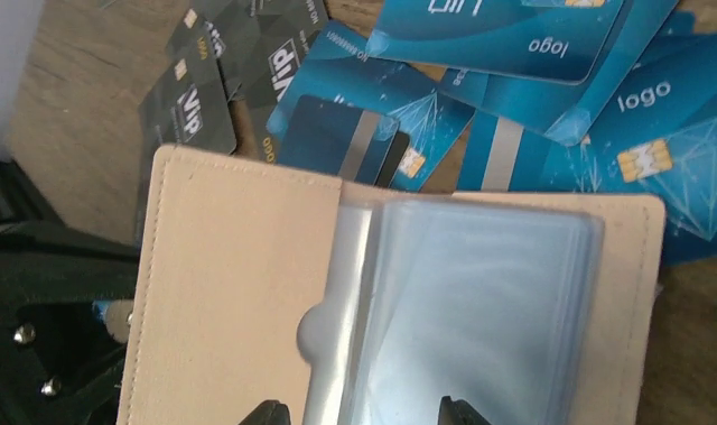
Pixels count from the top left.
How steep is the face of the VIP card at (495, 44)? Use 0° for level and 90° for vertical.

1 degree

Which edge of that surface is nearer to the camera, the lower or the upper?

Lower

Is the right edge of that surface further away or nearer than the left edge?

Nearer

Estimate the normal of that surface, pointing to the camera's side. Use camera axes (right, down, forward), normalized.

[-0.57, -0.23, -0.79]

